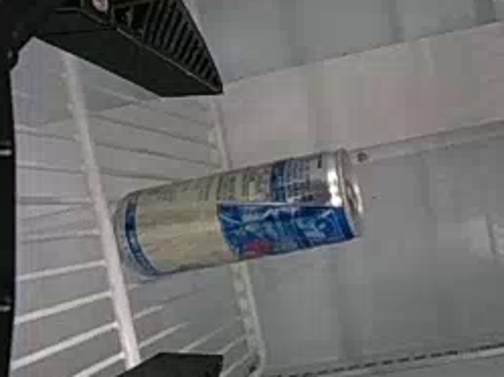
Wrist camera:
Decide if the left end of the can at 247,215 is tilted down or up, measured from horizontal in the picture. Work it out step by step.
Ends: left 117,240; right 360,193
Result: Down.
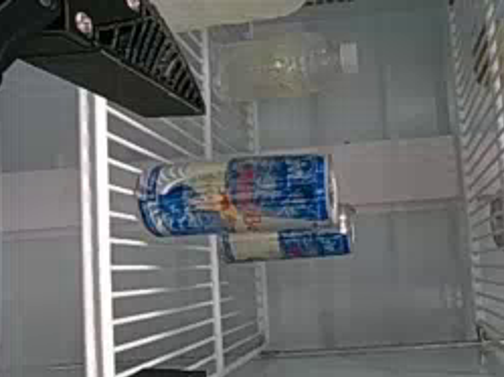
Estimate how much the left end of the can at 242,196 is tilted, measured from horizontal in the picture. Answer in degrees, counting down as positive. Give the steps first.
Ends: left 138,202; right 336,190
Result: 3
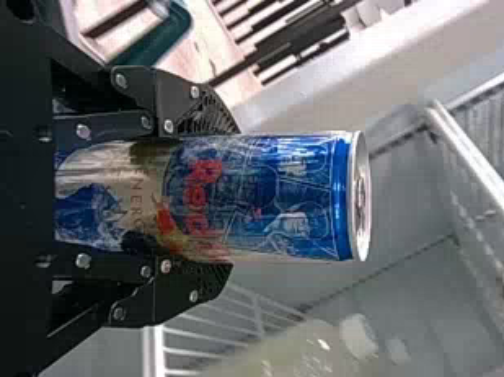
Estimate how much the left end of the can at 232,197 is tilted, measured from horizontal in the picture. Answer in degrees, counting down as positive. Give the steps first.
Ends: left 54,201; right 371,193
Result: 2
